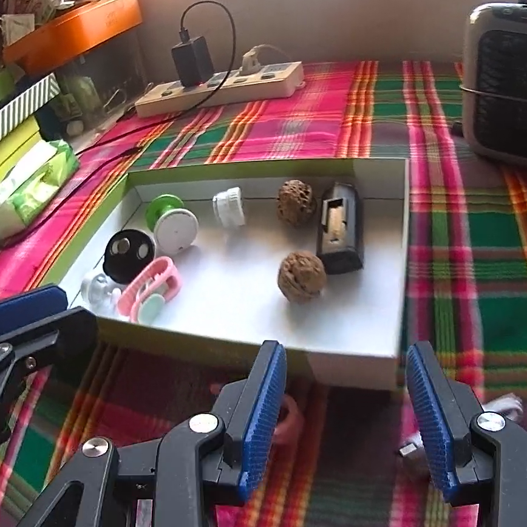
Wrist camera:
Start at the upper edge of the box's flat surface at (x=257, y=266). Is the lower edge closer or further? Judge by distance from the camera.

Closer.

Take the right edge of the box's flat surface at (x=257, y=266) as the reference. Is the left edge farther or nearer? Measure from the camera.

Farther.

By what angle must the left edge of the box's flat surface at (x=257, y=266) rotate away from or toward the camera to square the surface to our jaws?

Turn it 7° toward the camera.

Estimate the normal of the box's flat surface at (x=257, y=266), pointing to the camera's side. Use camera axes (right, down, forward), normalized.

x=-0.27, y=-0.66, z=-0.70

